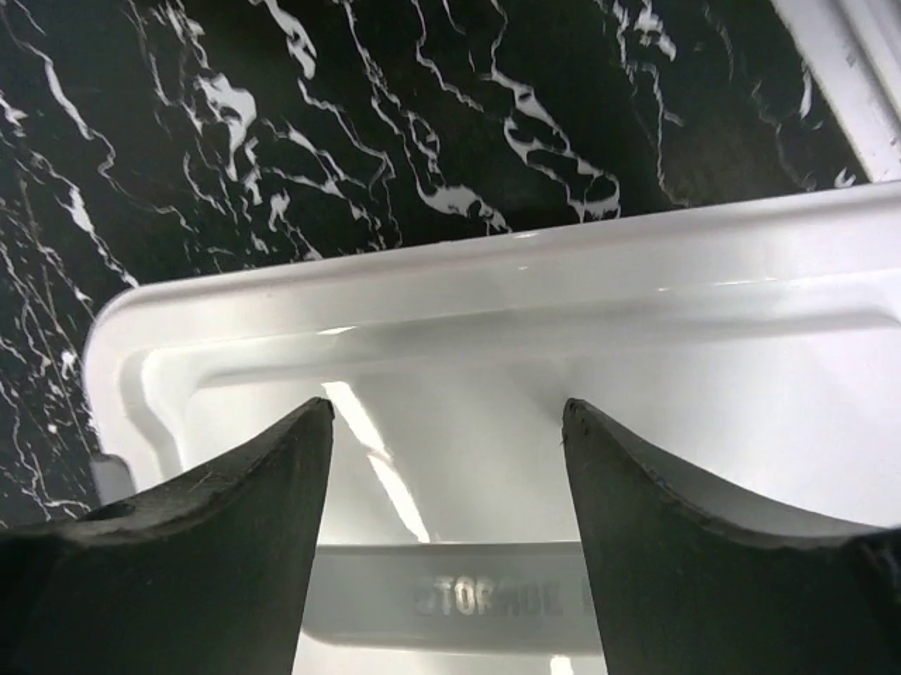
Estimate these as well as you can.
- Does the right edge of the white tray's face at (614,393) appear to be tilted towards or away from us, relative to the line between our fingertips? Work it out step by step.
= Normal (right, down, forward): (-0.23, 0.16, -0.96)
Line between the fingertips: (1.00, -0.01, -0.01)
Result: towards us
